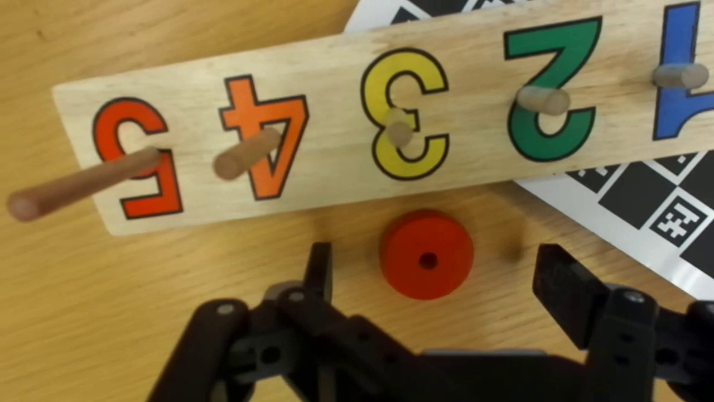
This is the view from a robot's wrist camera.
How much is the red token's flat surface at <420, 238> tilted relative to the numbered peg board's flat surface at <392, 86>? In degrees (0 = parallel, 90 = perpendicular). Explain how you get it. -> Normal (right, down, forward): x=0.03, y=0.31, z=-0.95
Other normal: x=-0.03, y=0.33, z=-0.94
Result: 4 deg
